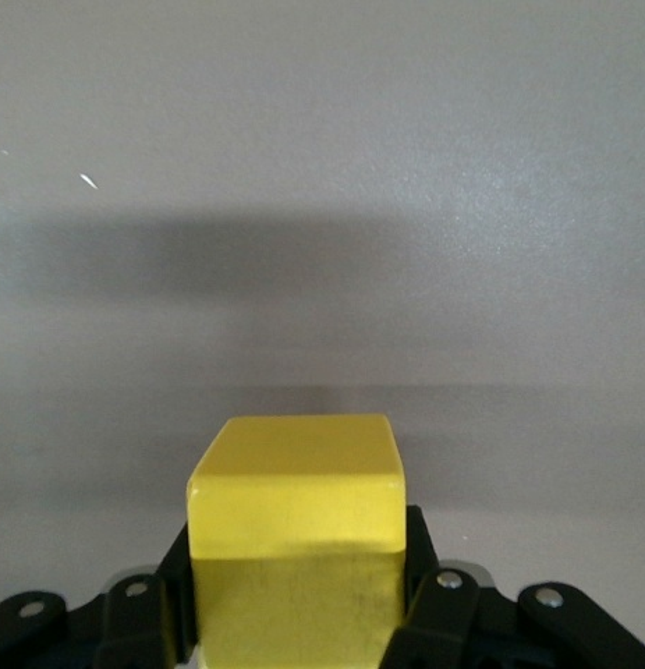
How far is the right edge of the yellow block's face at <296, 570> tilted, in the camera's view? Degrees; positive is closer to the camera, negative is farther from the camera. 5
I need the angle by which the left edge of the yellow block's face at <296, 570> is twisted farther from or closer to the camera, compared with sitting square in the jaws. 1 degree farther from the camera
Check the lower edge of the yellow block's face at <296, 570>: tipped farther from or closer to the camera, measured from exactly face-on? Farther from the camera
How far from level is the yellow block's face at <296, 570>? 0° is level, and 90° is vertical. 4 degrees
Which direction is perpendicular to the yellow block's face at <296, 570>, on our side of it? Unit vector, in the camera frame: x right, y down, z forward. x=-0.04, y=0.10, z=-0.99
